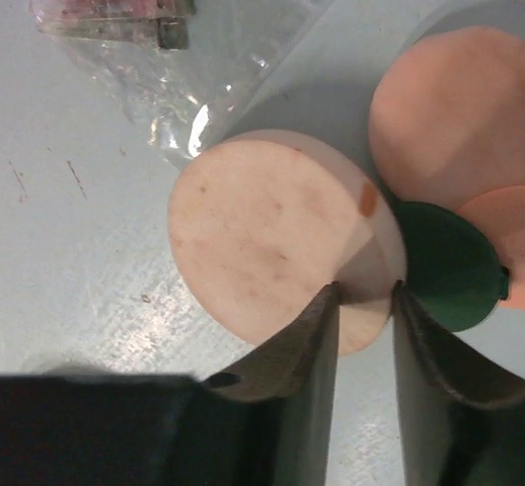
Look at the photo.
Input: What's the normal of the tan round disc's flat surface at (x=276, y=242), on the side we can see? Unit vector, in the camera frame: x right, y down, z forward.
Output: [-0.51, 0.45, -0.73]
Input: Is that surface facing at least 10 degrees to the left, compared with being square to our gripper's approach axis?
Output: yes
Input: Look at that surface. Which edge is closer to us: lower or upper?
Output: upper
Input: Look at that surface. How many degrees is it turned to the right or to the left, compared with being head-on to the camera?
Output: 33 degrees left
